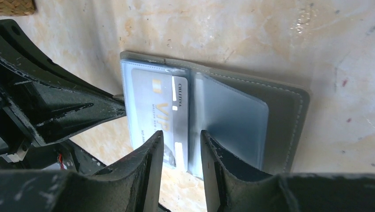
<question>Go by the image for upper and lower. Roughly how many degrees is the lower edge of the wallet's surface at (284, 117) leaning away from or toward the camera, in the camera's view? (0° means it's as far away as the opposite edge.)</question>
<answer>22° away</answer>
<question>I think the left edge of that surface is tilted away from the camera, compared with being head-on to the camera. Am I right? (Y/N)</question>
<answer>Y</answer>
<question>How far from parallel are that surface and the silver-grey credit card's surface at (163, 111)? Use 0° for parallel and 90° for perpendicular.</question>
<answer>4°</answer>
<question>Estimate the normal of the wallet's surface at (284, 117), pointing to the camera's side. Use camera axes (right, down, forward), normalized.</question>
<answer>[-0.57, 0.33, -0.76]</answer>
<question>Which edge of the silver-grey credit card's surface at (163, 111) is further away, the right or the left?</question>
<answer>left</answer>
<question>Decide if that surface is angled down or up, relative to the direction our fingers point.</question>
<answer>up</answer>
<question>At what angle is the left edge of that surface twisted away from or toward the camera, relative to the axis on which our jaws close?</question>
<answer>31° away</answer>
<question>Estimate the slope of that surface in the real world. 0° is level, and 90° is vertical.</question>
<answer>7°</answer>
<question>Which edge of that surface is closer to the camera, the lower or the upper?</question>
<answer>upper</answer>
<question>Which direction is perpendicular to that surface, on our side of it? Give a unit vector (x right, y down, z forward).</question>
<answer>[-0.51, 0.33, -0.80]</answer>
